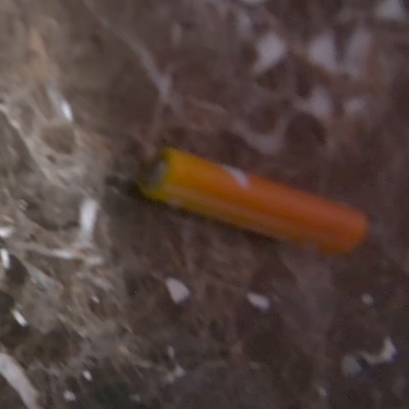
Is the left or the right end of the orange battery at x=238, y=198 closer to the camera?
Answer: the left end
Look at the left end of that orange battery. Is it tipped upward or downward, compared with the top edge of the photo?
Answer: upward
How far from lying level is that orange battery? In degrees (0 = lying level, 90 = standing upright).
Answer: 0 degrees
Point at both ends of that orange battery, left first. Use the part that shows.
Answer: x=147, y=165 and x=360, y=242
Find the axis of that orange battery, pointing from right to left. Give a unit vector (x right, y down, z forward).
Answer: [-0.75, -0.35, -0.56]
